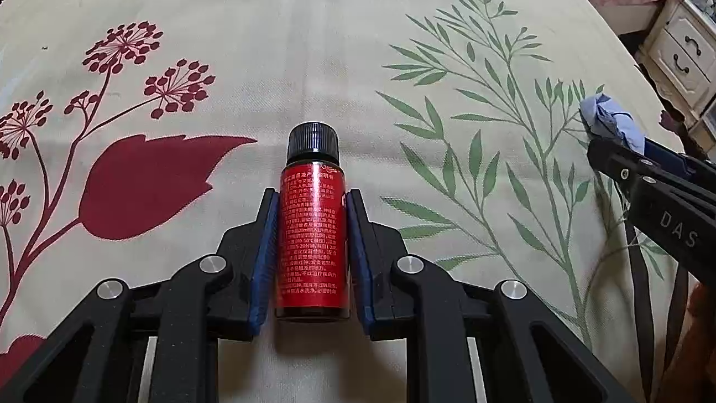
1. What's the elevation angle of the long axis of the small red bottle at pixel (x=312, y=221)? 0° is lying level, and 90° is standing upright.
2 degrees
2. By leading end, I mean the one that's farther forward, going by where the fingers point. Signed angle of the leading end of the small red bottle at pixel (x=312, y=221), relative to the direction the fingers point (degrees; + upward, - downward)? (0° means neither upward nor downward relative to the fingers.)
34
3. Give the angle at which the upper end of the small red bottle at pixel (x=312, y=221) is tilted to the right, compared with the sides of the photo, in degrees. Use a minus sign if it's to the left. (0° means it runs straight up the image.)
1
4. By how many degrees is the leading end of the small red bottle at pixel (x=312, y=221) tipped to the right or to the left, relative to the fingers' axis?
right by 1 degree
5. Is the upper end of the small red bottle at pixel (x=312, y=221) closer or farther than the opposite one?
farther
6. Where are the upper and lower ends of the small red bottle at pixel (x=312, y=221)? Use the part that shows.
(x=314, y=122) and (x=311, y=320)
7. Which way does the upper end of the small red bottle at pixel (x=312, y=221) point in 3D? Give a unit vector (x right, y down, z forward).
x=-0.06, y=-0.89, z=0.45
